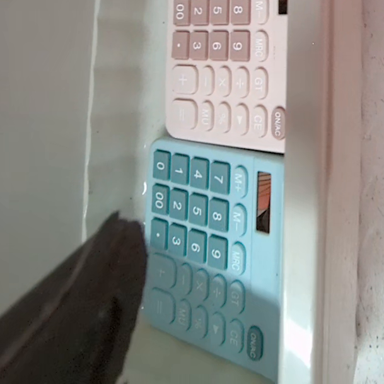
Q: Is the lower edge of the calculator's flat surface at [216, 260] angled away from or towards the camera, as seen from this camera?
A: Away.
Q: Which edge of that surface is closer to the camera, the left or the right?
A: Right.
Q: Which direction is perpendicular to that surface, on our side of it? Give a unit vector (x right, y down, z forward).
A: [-0.66, 0.27, -0.70]
